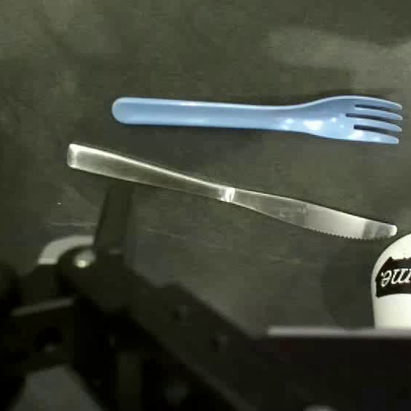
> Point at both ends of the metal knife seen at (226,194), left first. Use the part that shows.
(67,153) and (394,238)
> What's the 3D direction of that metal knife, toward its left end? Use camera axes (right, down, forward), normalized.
(-0.96, -0.25, 0.10)
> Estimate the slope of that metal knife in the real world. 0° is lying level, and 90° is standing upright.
0 degrees
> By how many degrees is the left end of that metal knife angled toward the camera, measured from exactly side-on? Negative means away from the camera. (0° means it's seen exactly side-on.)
-4
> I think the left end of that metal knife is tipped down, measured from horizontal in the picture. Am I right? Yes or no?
no
